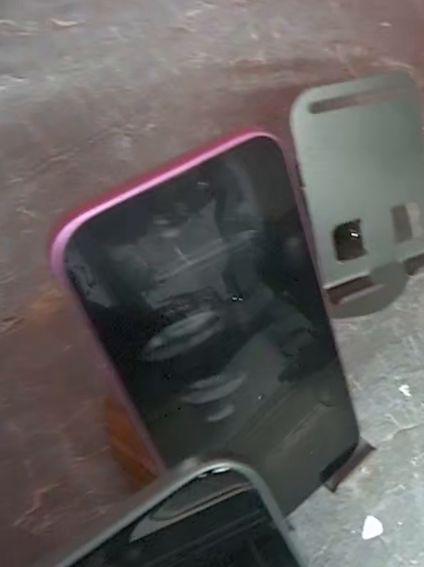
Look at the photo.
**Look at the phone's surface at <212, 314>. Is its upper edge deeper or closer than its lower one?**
closer

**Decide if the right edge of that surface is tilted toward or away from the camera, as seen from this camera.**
away from the camera

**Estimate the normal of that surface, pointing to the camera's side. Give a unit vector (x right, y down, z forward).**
(0.46, 0.39, -0.80)

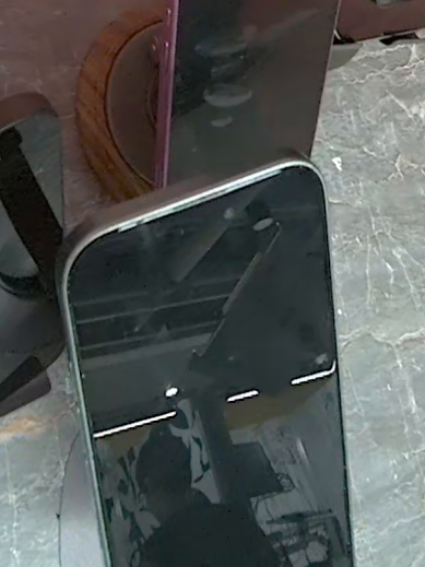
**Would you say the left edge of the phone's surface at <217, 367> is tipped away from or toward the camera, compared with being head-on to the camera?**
toward the camera

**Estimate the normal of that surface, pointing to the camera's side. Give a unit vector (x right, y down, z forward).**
(0.39, 0.54, -0.75)

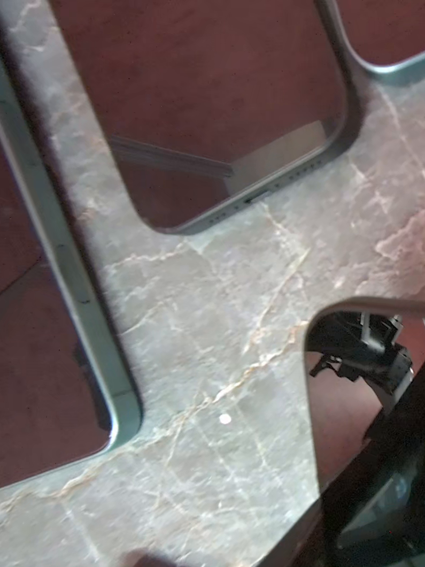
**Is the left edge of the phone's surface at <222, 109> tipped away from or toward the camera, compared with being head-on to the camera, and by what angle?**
43° away from the camera

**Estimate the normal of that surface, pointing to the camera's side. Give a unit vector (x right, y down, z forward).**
(-0.69, 0.05, -0.72)

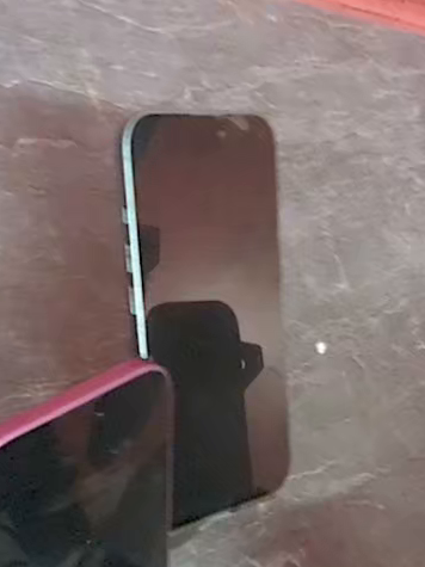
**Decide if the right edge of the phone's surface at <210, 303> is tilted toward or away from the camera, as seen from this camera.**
away from the camera

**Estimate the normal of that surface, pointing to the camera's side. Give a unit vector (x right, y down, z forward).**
(0.62, 0.04, -0.79)

